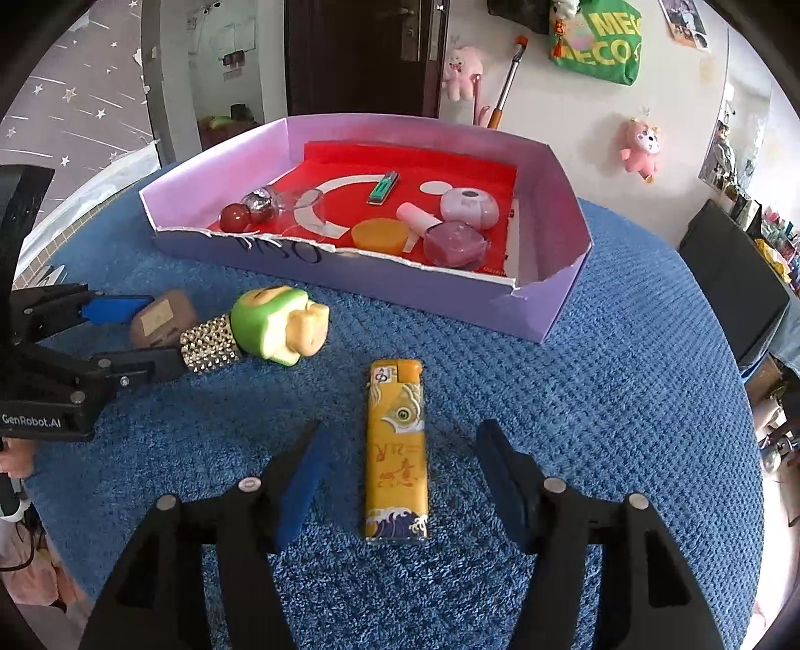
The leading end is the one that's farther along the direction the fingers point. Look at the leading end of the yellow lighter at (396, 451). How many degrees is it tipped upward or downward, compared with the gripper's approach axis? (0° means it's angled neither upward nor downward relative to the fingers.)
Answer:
37 degrees upward
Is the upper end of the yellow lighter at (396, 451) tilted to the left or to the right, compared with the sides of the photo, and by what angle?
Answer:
1 degree to the left
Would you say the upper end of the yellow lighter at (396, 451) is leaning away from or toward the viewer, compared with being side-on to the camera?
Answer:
away from the viewer
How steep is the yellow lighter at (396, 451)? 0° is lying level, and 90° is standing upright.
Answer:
0 degrees
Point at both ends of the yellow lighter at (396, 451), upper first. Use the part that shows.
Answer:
(395, 359) and (398, 542)
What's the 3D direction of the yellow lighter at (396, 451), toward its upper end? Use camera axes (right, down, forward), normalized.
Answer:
[-0.02, -0.74, 0.67]
